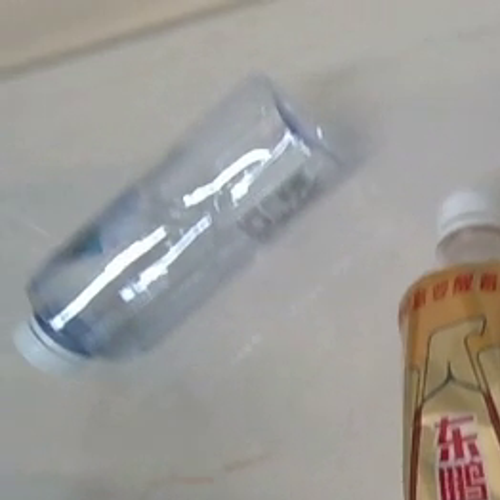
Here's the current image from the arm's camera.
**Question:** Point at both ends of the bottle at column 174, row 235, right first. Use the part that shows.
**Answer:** column 303, row 113 and column 36, row 367

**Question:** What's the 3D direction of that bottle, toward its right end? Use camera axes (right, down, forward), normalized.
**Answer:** x=0.68, y=-0.68, z=-0.29

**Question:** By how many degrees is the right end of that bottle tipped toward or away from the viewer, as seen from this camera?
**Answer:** 20° toward the viewer

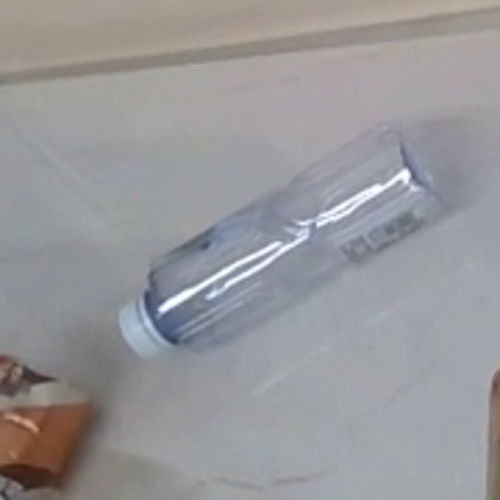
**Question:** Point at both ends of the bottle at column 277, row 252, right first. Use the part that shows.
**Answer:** column 420, row 164 and column 129, row 343

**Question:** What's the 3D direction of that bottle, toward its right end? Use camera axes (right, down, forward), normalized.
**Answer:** x=0.82, y=-0.50, z=-0.28

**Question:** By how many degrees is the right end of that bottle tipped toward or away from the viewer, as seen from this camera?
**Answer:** 16° toward the viewer

